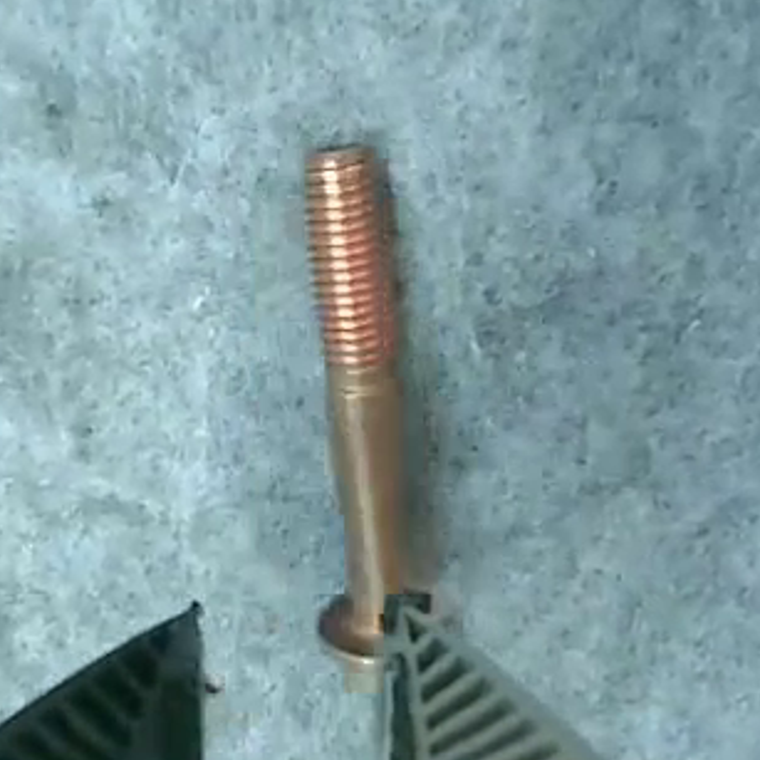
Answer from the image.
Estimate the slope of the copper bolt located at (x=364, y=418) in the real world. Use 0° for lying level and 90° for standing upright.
2 degrees

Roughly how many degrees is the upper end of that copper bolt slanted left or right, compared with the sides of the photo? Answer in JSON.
{"direction": "left", "degrees": 2}

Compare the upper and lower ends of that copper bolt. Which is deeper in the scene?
The lower end

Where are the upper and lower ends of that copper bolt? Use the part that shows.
(x=354, y=146) and (x=374, y=689)

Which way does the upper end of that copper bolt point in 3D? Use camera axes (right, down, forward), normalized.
(-0.03, -0.93, -0.36)

